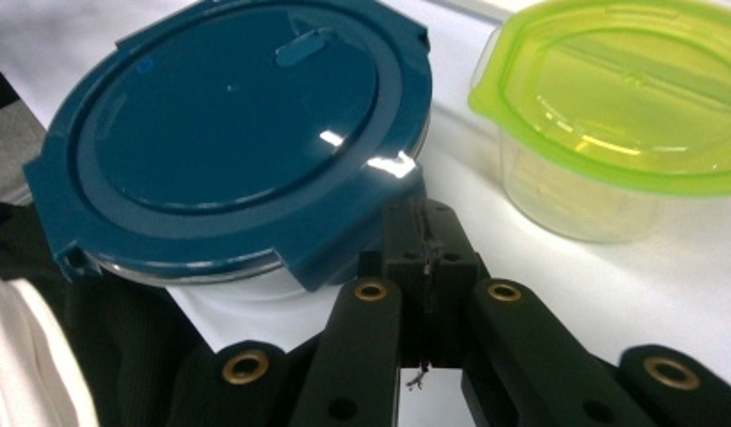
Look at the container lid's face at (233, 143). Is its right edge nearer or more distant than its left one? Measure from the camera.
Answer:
nearer
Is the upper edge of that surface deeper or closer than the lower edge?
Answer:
deeper
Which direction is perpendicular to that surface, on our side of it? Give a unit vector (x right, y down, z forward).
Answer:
(-0.14, -0.51, -0.85)
